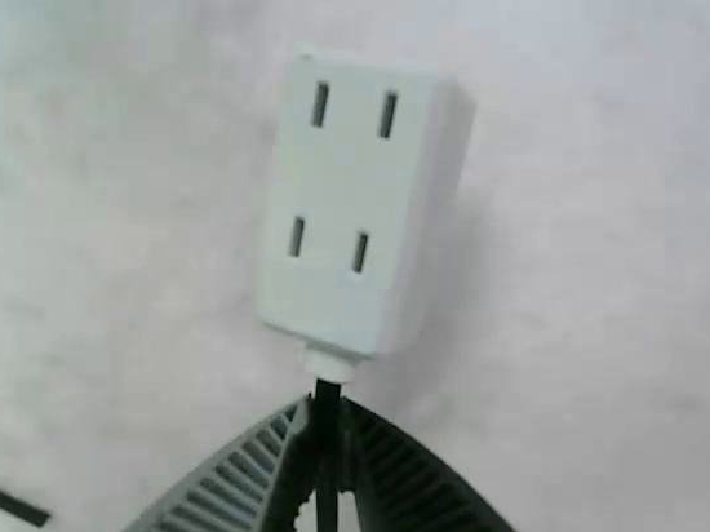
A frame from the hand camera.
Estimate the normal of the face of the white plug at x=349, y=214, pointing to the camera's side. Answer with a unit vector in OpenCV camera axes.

(-0.30, 0.17, -0.94)

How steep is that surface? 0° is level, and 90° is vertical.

13 degrees

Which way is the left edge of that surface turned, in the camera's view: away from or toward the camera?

away

